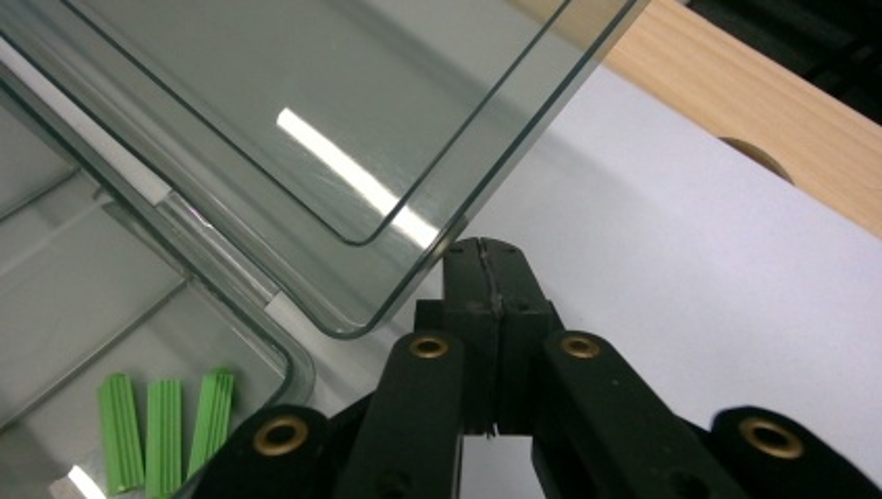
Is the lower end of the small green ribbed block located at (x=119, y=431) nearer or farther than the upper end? Nearer
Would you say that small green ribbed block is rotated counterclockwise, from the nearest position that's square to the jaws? Yes
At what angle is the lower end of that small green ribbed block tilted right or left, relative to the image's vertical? 7° right
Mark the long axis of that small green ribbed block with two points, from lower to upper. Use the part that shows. (x=126, y=491) and (x=112, y=374)
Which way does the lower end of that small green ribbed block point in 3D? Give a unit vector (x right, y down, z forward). x=0.38, y=0.85, z=-0.36
